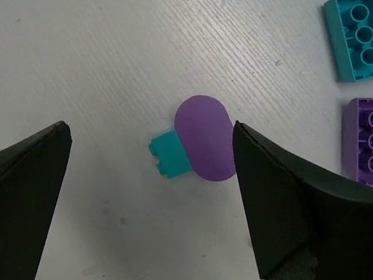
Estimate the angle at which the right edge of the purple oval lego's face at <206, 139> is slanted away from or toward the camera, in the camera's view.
4° away.
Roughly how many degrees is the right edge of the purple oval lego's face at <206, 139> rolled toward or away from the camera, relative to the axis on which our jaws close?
3° toward.
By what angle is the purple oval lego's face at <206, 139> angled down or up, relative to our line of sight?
7° down.
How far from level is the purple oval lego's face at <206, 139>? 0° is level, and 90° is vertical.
1°.
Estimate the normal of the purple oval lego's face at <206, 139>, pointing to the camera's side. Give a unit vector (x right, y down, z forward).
x=0.01, y=0.13, z=-0.99
